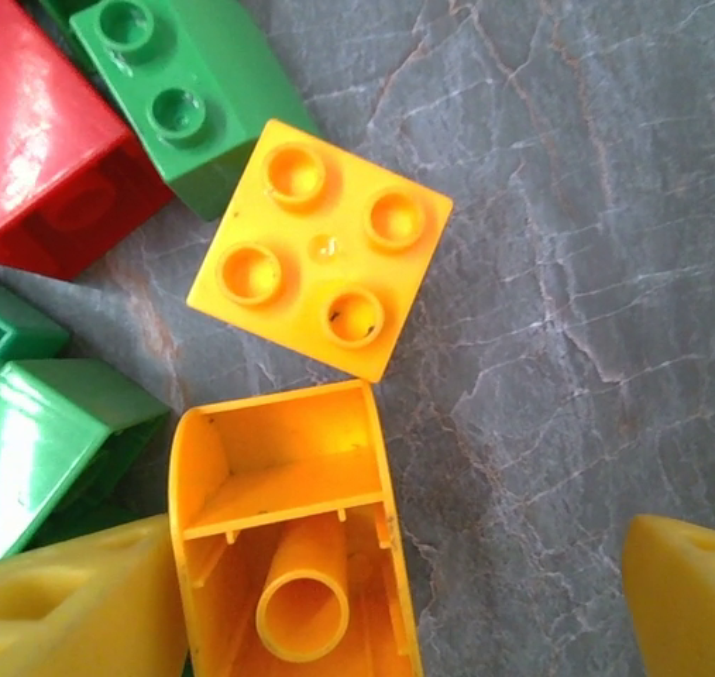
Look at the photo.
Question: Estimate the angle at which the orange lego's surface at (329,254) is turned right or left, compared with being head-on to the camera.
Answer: 0°

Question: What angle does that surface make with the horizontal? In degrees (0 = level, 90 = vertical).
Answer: 1°

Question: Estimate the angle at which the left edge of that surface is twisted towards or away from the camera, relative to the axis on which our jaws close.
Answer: towards by 9°

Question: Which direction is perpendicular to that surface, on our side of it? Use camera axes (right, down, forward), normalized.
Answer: (0.05, -0.03, -1.00)

